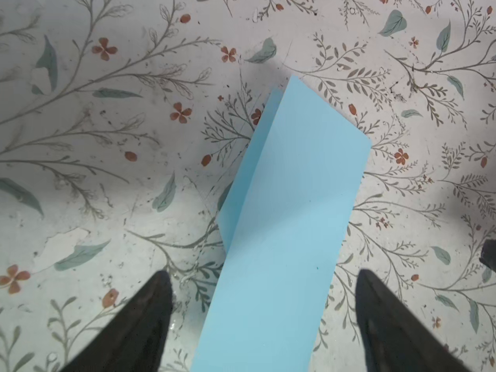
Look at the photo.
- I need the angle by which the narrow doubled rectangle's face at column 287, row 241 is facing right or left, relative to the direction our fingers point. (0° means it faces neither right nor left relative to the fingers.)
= right by 27°
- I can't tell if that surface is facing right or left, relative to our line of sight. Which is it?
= right
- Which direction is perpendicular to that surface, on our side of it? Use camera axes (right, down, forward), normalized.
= x=0.37, y=0.12, z=-0.92
